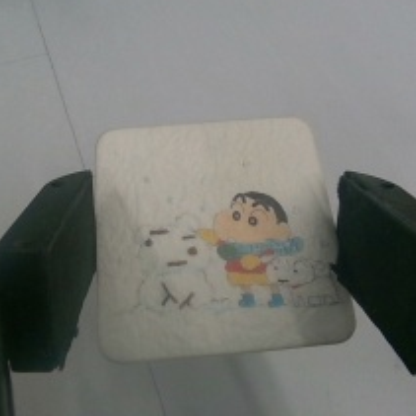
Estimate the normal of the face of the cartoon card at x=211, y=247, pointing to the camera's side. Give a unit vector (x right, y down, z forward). [0.06, -0.32, -0.95]
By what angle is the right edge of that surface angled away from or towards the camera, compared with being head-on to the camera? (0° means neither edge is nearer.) away from the camera by 4°
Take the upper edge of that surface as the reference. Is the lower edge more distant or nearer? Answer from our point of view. nearer
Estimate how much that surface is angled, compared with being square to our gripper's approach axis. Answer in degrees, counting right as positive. -1
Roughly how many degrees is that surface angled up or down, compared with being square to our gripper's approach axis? up by 40°
